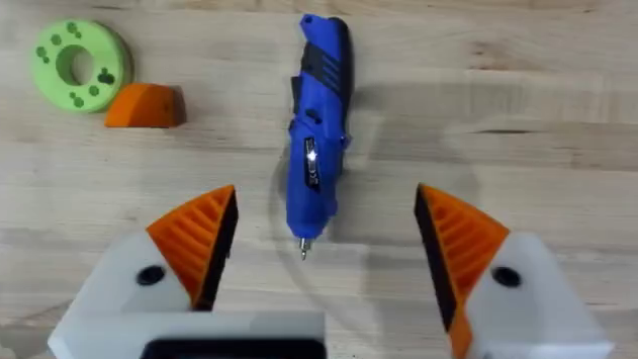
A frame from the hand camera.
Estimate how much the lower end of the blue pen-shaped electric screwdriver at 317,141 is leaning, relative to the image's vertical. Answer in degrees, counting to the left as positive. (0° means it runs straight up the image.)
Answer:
7
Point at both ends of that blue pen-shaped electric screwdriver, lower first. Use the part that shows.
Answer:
302,258 and 333,17
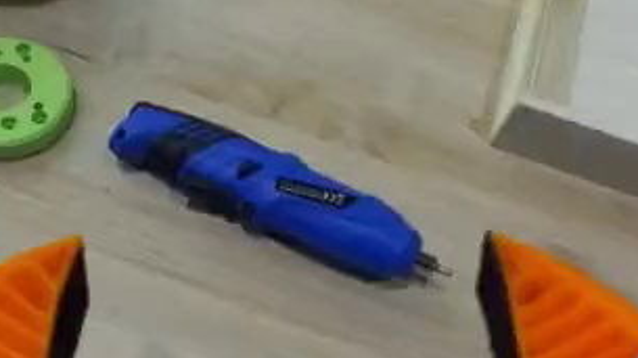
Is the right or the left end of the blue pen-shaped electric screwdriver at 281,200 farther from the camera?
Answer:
Left
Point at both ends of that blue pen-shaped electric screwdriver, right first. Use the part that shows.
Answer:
446,278 and 117,123
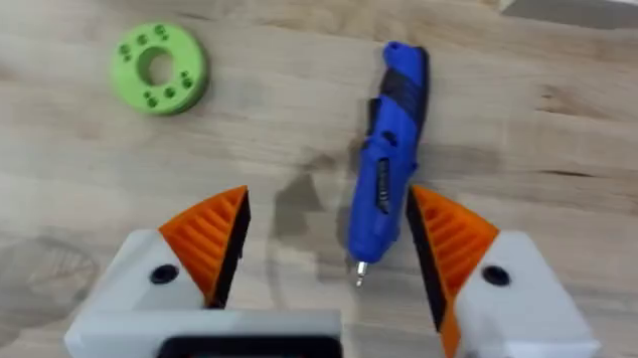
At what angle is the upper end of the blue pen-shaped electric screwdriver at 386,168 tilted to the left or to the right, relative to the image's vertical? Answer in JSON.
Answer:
{"direction": "right", "degrees": 13}
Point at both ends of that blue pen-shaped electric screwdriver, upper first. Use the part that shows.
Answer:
414,45 and 358,286
